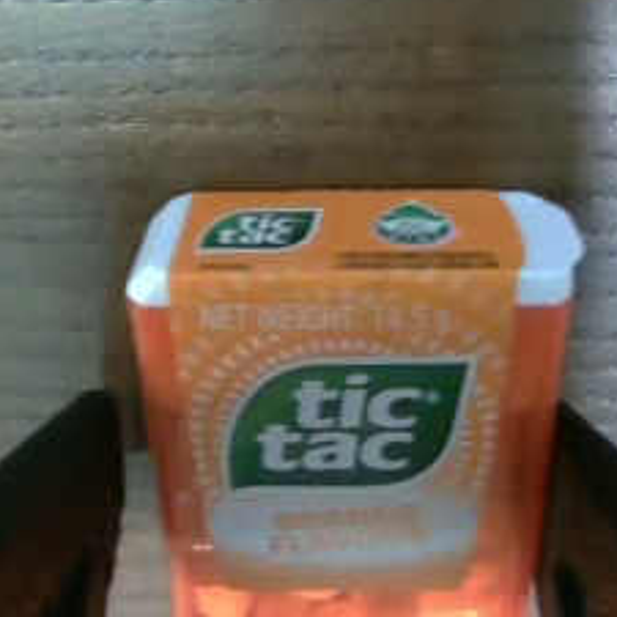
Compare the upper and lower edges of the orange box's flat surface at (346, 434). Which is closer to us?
Upper
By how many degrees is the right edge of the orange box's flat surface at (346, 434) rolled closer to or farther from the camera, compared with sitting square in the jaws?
3 degrees farther
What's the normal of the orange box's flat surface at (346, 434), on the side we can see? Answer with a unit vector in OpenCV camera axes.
[-0.01, 0.53, -0.85]
